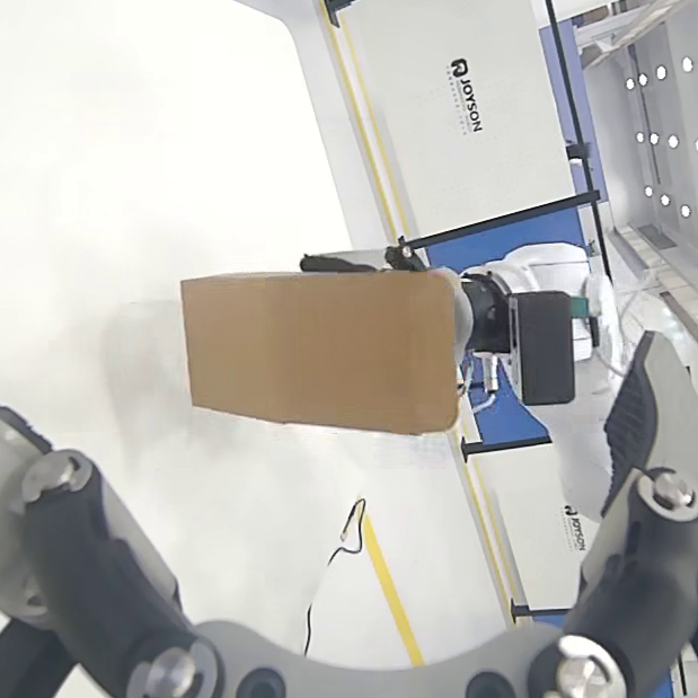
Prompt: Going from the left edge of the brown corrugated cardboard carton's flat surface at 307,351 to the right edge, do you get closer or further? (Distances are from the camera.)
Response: closer

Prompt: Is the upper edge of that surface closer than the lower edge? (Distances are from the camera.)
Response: yes

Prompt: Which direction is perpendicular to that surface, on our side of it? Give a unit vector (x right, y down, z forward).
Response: [-0.42, 0.20, -0.89]

